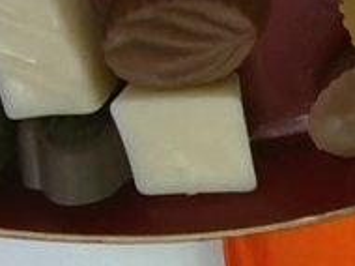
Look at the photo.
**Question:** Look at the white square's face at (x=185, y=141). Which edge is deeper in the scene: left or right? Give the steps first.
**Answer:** Normal (right, down, forward): (-0.16, 0.57, -0.80)
Result: Left

